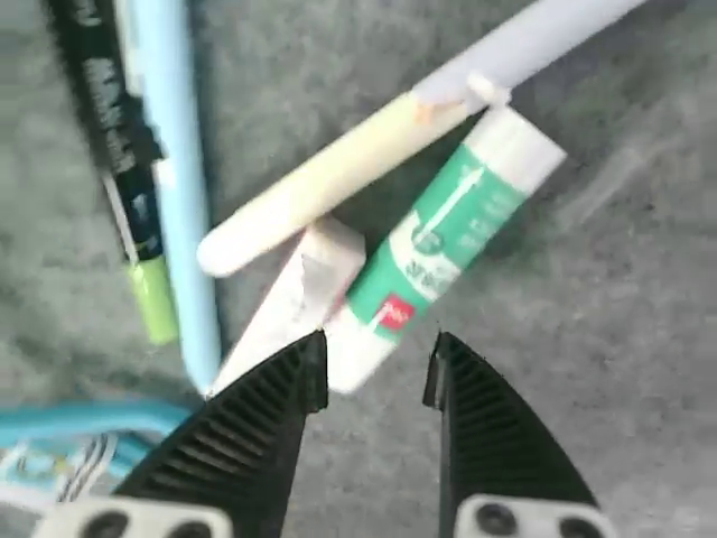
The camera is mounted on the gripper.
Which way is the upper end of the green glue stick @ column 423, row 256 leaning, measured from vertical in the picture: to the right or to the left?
to the right
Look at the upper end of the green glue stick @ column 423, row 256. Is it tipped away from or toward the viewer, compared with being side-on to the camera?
toward the viewer
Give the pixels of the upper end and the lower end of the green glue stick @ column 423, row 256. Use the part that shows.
column 529, row 121 and column 324, row 382
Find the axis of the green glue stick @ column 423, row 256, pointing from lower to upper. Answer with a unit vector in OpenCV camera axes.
x=0.53, y=-0.74, z=-0.41
